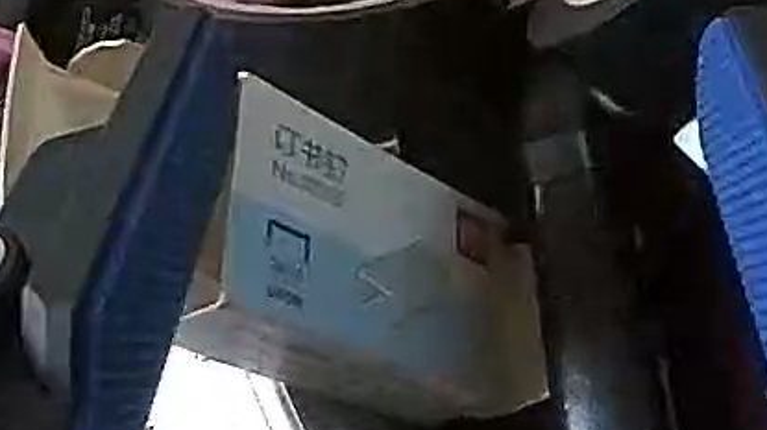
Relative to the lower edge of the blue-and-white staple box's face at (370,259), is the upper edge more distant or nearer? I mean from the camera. more distant
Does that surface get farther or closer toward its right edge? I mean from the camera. farther
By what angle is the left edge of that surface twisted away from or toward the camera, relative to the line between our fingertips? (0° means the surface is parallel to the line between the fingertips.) 49° toward the camera
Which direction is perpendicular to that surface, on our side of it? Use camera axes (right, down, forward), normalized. [0.72, -0.18, -0.67]
